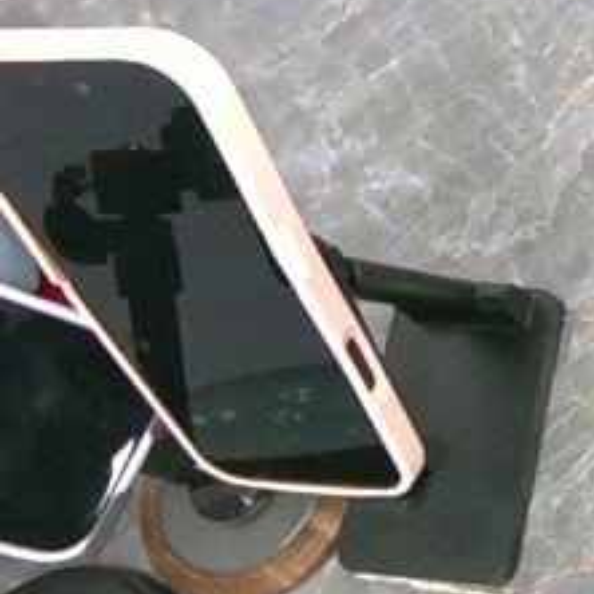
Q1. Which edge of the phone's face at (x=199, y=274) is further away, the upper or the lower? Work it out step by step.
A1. Normal (right, down, forward): (-0.50, 0.64, -0.59)
Result: Lower.

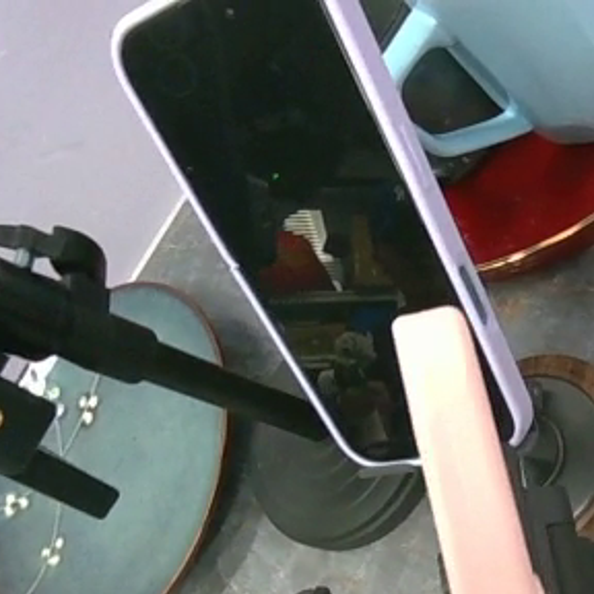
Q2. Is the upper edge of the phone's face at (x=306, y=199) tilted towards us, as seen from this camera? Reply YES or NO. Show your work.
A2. Normal (right, down, forward): (-0.51, 0.48, -0.71)
Result: YES

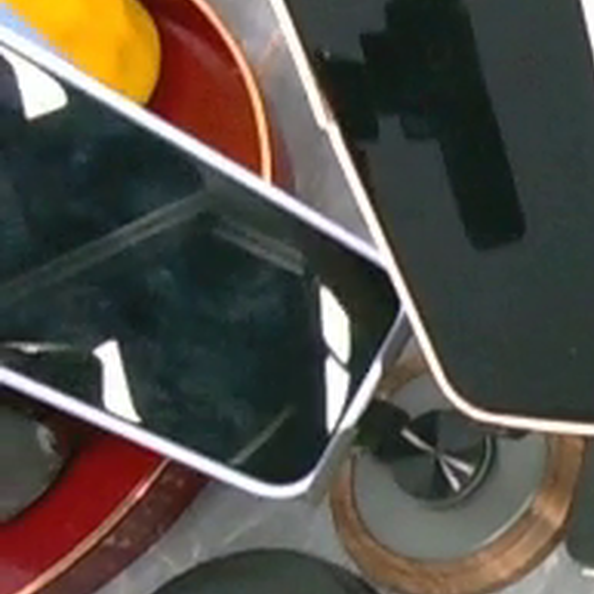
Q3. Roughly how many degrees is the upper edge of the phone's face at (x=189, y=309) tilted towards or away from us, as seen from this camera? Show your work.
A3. Normal (right, down, forward): (0.14, -0.07, -0.99)
Result: Away by 3 degrees.

